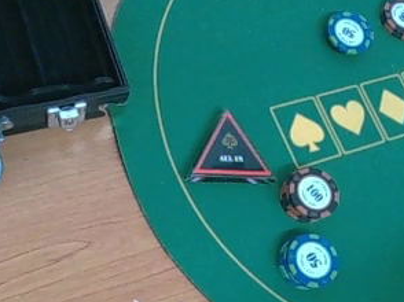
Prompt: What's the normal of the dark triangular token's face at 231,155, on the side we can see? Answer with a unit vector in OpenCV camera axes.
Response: x=0.26, y=-0.44, z=-0.86

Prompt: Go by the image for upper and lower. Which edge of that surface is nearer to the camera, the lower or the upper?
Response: lower

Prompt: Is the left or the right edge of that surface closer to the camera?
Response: left

